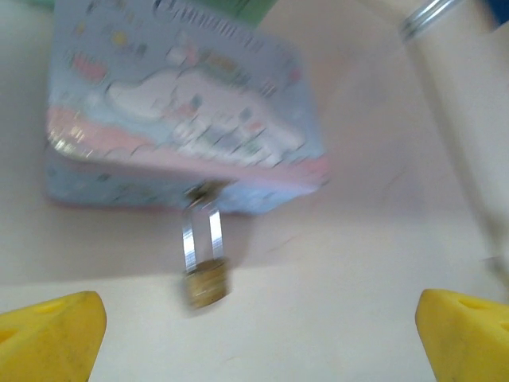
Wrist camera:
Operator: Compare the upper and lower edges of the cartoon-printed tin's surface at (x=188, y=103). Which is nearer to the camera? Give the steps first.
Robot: Normal (right, down, forward): x=0.56, y=-0.34, z=-0.75
Result: The lower edge.
